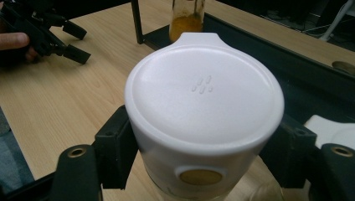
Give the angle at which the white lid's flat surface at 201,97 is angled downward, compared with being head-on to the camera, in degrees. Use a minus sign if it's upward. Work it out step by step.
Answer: Normal (right, down, forward): [-0.01, -0.60, -0.80]
Result: -38
